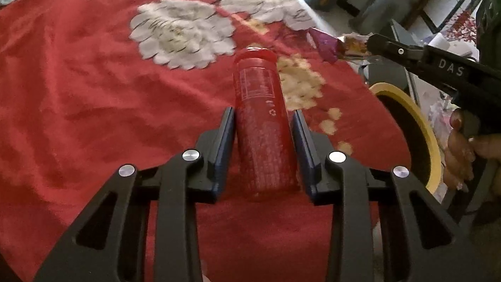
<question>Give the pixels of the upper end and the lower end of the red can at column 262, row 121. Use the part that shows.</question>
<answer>column 253, row 47 and column 271, row 194</answer>
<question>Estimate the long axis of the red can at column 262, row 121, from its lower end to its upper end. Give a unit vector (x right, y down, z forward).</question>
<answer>(-0.07, -0.92, 0.39)</answer>
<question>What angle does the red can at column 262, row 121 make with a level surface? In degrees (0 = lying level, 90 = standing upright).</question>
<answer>2°.</answer>
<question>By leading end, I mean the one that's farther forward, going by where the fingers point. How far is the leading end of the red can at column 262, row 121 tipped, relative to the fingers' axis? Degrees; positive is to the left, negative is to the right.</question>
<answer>7</answer>
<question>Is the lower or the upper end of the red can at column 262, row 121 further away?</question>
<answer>Upper.</answer>
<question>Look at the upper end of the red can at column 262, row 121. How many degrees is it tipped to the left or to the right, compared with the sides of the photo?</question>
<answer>7° left.</answer>
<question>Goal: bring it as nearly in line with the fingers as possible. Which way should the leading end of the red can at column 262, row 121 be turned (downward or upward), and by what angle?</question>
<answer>Turn it 31° down.</answer>
